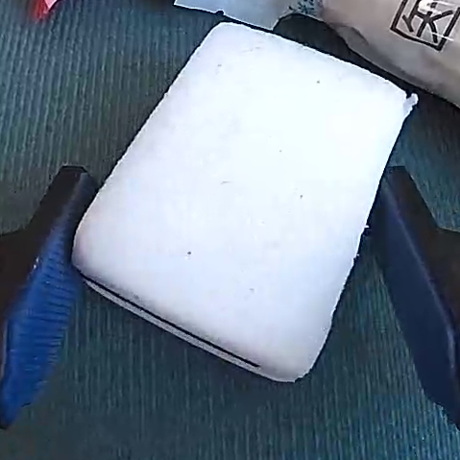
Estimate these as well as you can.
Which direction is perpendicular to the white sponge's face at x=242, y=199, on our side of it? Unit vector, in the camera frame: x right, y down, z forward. (0.06, -0.28, -0.96)
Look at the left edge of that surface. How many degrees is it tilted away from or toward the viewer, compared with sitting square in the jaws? Toward by 3 degrees.
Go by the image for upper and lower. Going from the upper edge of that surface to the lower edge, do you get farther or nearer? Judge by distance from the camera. Nearer.
